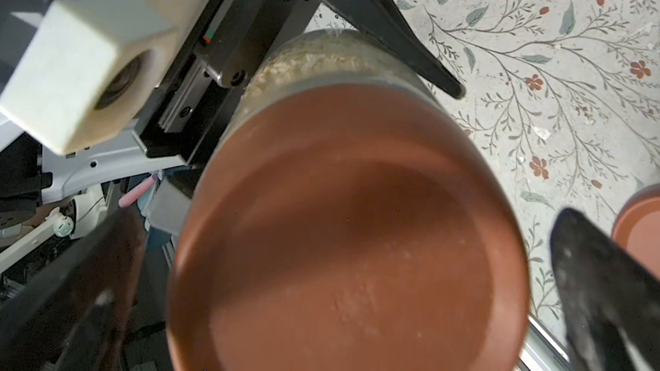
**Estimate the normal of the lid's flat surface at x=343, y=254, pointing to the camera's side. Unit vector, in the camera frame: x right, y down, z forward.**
x=0.05, y=0.50, z=-0.86

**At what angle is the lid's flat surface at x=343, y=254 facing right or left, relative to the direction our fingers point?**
Right by 6°

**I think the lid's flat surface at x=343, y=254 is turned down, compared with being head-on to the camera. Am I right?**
Yes

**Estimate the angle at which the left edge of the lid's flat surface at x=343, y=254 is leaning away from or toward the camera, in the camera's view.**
Toward by 6°

